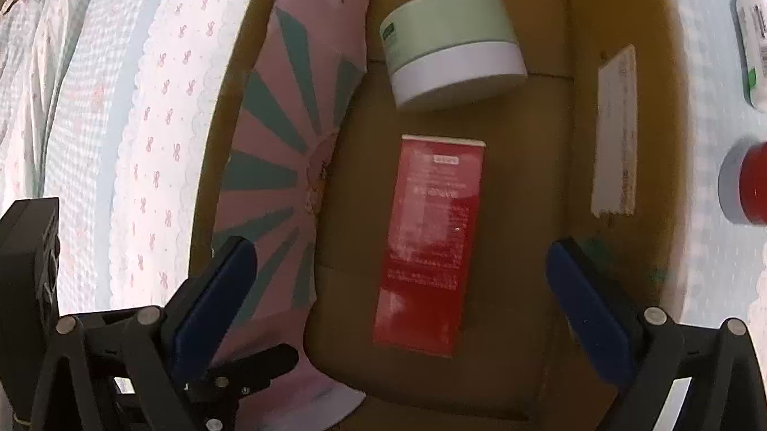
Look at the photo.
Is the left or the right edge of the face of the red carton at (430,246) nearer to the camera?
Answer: The right edge.
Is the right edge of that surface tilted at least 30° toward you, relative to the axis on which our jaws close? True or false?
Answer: False.
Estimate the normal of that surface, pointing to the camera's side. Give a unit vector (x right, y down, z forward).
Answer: (-0.30, 0.04, -0.95)
